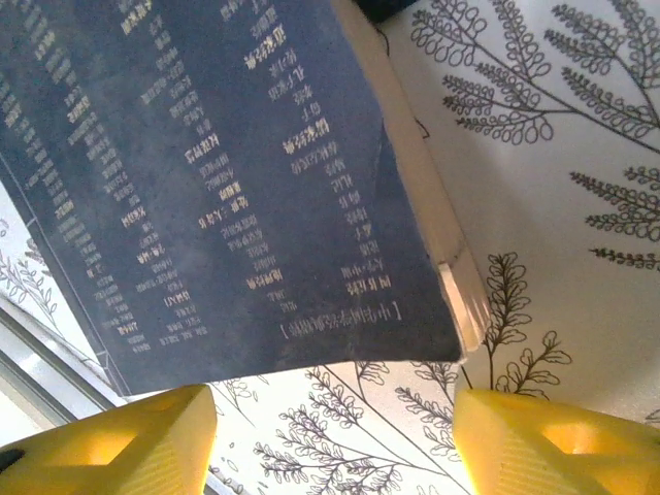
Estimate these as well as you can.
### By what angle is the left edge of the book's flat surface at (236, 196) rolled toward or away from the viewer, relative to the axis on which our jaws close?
28° away from the viewer

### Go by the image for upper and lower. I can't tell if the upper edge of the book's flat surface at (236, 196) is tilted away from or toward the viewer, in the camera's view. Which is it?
toward the viewer

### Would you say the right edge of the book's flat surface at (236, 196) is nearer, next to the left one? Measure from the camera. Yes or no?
yes

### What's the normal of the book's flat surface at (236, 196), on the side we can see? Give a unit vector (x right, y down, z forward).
[-0.47, 0.32, -0.82]

